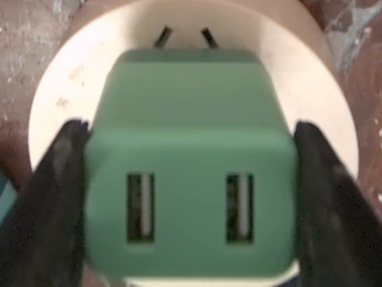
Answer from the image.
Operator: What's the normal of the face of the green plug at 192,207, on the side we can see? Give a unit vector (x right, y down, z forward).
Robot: x=0.02, y=0.44, z=-0.90
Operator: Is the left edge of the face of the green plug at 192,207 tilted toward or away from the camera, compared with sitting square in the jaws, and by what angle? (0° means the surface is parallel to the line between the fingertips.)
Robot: 0°.
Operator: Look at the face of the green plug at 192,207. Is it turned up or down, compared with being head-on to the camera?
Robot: Down.
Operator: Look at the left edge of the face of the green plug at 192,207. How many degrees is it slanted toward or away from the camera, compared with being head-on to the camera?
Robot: Toward the camera by 1°.
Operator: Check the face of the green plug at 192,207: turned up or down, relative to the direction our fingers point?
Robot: Up.
